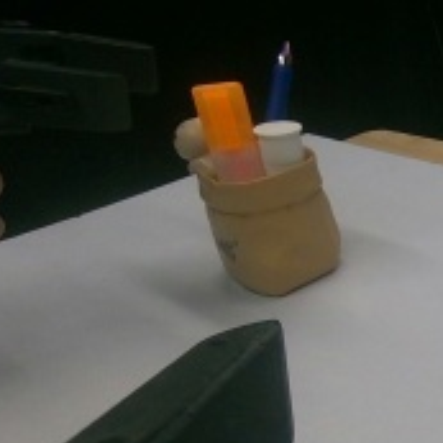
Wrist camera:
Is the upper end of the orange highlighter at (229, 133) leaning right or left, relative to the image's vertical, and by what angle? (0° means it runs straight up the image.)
17 degrees left.

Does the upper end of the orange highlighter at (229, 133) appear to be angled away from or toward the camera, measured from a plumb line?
Away.

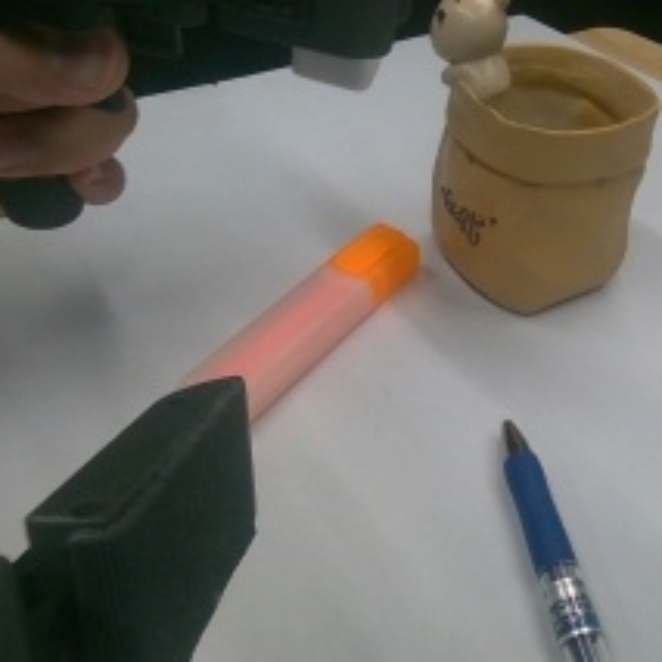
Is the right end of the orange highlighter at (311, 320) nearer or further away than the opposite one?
Further away.

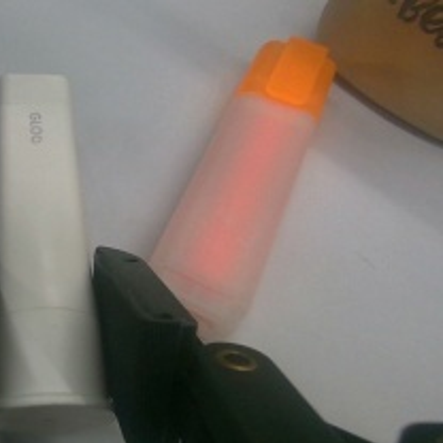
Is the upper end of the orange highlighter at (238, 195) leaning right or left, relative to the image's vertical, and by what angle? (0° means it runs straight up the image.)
24 degrees right.

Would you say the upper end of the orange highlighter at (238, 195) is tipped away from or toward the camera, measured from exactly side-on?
Away.

